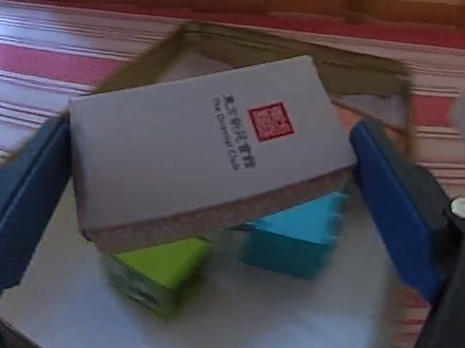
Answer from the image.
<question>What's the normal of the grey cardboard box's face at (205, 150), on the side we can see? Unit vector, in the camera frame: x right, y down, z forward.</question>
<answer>x=0.06, y=-0.35, z=-0.94</answer>
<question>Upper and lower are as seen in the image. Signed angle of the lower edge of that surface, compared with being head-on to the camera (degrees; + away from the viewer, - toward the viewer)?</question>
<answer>-24</answer>
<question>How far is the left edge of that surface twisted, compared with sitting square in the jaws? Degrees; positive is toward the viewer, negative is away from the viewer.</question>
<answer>0</answer>
